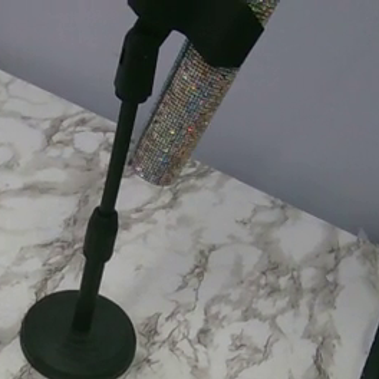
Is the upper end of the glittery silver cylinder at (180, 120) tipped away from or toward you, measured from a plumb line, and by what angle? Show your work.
Ends: upper (211, 54); lower (151, 182)
Axis, lower to upper (right, down, forward): x=0.41, y=-0.77, z=-0.49
Up: x=0.26, y=-0.80, z=-0.53
Result: Away from me by 2 degrees
